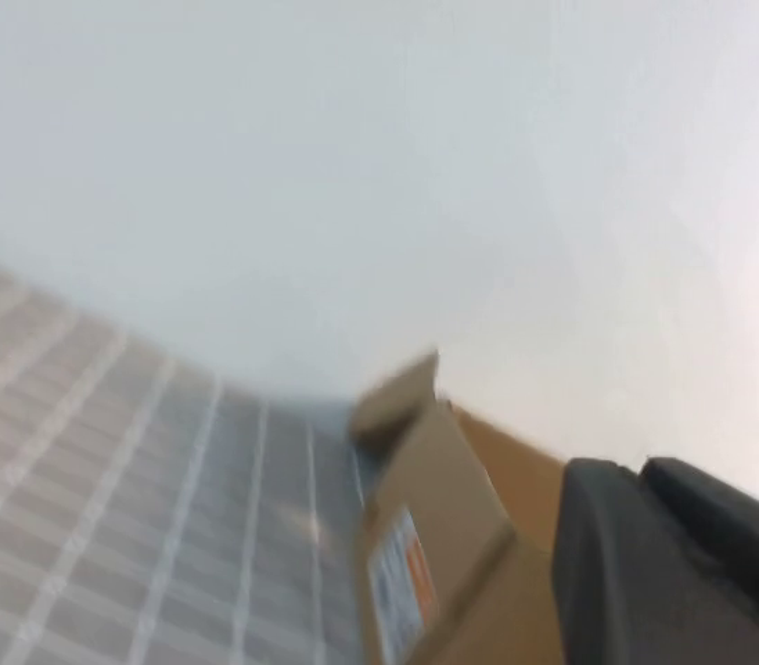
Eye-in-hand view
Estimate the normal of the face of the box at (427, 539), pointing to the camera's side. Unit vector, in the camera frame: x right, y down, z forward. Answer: (-0.83, -0.51, -0.21)
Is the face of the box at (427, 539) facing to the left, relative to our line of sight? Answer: yep
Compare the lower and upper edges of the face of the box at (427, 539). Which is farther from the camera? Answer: upper
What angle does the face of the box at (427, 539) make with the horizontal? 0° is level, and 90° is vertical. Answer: 86 deg
